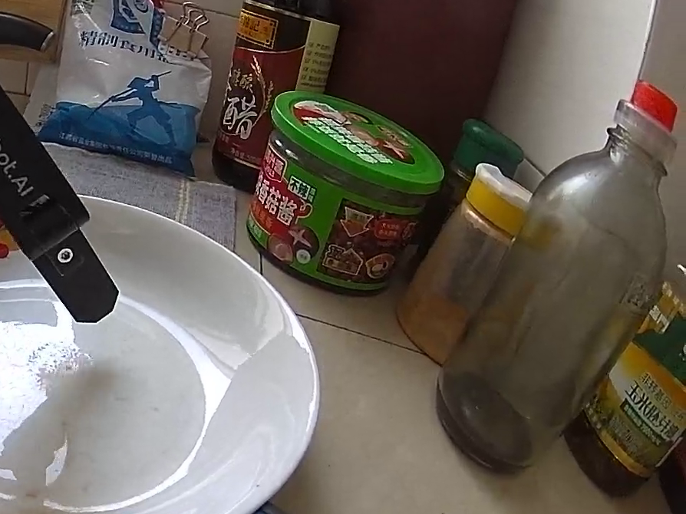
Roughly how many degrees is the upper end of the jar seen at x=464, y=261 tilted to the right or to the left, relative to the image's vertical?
30° right
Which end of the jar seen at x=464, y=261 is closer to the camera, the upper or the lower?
upper
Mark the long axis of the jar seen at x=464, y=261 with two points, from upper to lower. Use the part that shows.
x=508, y=175 and x=413, y=344
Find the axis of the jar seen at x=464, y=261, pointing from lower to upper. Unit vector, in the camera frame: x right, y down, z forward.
(0.44, -0.82, -0.38)
